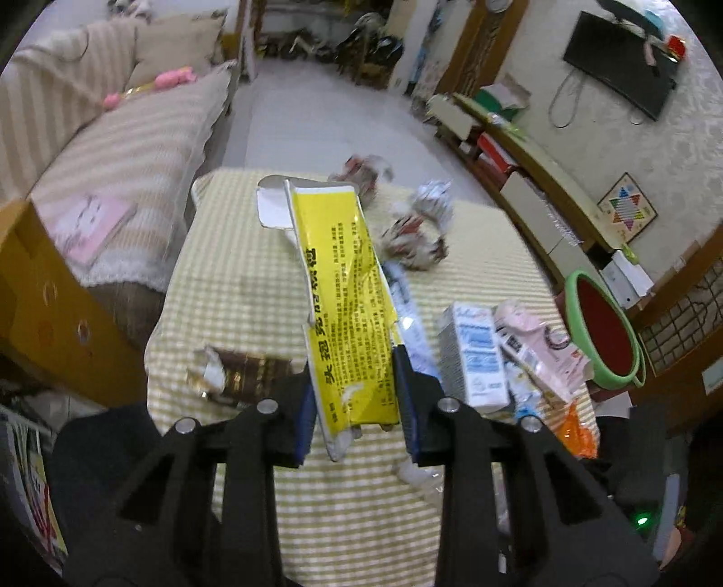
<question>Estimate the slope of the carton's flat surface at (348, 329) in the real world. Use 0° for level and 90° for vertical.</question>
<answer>25 degrees</answer>
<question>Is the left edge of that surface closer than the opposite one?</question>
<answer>yes</answer>
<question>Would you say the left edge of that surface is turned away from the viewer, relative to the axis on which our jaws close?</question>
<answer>no</answer>
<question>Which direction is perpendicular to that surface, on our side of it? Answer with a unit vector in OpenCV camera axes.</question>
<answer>x=0.51, y=-0.20, z=-0.84</answer>
